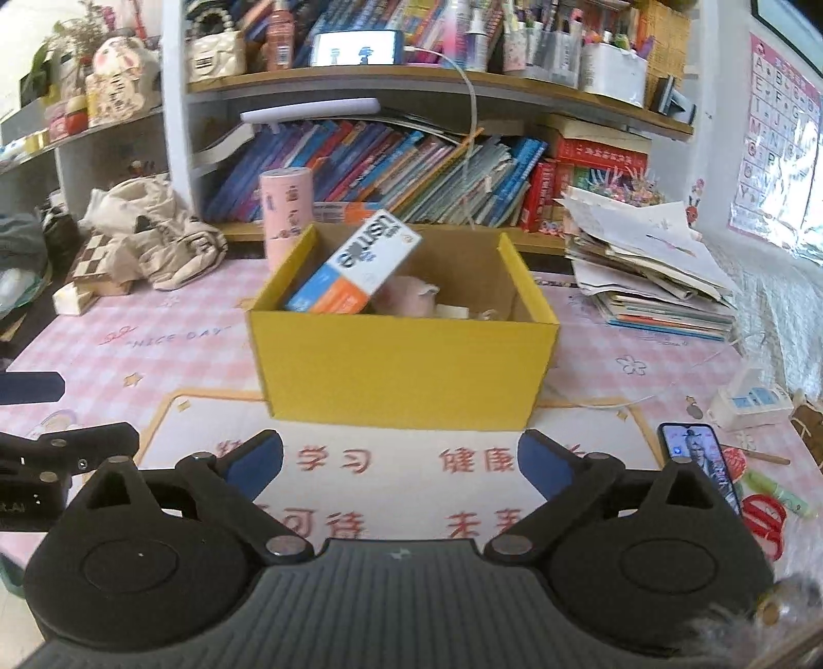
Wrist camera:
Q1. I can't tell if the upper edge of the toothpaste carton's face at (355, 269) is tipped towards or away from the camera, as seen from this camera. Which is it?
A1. away from the camera

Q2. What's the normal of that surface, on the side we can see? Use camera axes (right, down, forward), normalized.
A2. [0.29, -0.30, -0.91]

